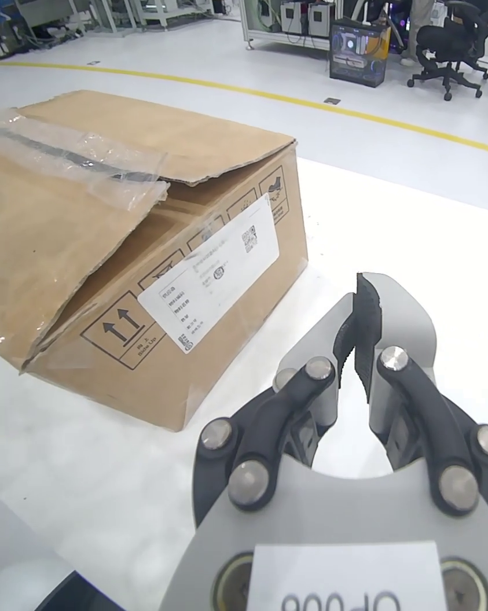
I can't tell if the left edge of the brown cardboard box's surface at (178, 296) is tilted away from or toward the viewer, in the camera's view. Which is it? Toward the viewer
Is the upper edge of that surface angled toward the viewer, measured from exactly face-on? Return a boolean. True
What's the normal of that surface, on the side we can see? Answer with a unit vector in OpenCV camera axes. (0.76, 0.38, -0.52)
